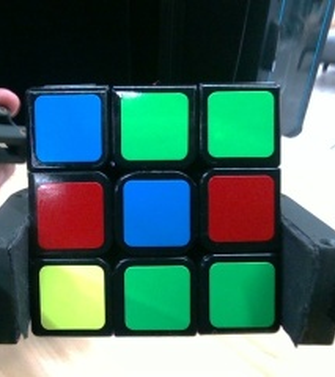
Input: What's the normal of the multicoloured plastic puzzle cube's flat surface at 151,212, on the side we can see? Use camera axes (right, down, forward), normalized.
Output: (0.15, 0.08, -0.99)
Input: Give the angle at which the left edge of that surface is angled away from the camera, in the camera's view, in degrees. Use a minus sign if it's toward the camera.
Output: -6
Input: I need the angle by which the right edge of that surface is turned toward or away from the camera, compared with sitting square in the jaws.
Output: 0 deg
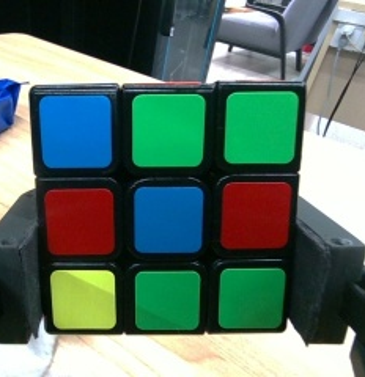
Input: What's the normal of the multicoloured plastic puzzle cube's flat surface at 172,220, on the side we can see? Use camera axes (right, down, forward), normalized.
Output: (0.14, 0.19, -0.97)
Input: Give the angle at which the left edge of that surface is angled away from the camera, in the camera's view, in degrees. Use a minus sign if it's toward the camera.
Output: -6
